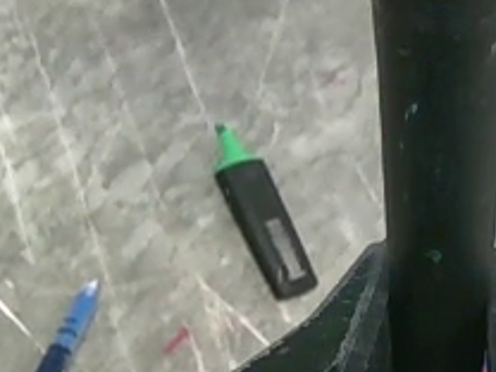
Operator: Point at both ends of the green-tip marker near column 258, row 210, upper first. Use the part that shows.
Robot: column 218, row 125 and column 299, row 295
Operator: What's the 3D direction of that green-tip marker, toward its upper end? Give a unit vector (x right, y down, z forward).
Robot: (-0.40, -0.85, 0.35)
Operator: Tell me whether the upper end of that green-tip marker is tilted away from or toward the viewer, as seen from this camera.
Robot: away
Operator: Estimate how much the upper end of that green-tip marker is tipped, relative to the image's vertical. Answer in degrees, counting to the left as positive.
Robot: 25
